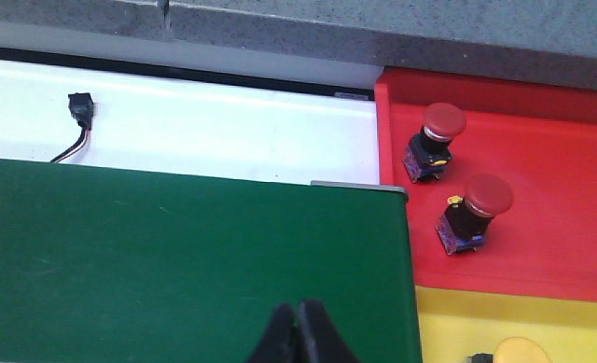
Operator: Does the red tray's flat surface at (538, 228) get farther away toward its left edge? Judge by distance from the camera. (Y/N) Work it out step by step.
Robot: Normal (right, down, forward): [0.09, -0.59, -0.80]
Result: N
